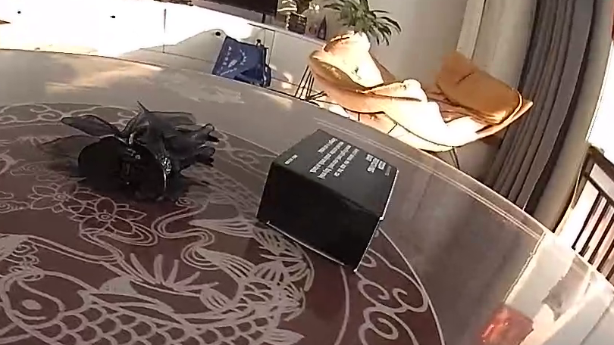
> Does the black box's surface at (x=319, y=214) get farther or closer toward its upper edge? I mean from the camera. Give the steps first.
Normal (right, down, forward): [-0.25, 0.27, -0.93]
Result: closer
